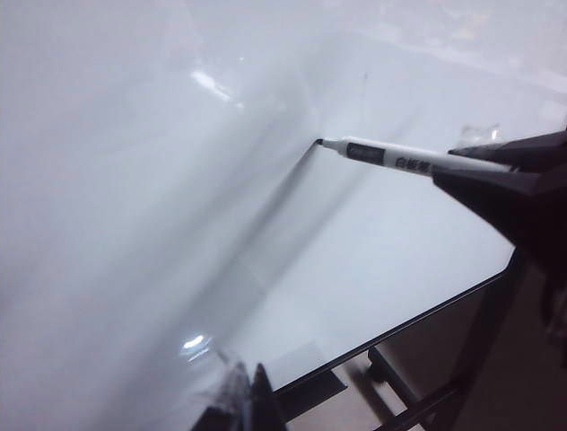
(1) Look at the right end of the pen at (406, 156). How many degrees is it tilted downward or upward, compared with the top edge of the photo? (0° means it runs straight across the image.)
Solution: 8° down
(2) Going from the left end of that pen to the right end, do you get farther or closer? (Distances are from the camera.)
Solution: closer
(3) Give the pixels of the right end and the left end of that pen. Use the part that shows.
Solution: (510, 171) and (315, 143)
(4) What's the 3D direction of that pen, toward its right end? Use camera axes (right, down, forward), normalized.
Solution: x=0.76, y=0.22, z=-0.62
